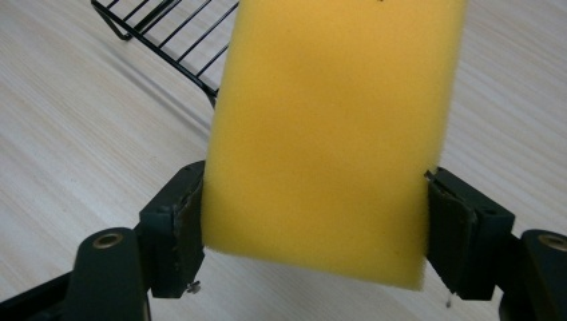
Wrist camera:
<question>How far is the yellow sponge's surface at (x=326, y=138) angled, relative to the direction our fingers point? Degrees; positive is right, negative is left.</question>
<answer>-1</answer>
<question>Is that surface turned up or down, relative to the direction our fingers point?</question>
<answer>up</answer>
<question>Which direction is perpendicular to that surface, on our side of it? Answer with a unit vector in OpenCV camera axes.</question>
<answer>(-0.01, 0.00, -1.00)</answer>
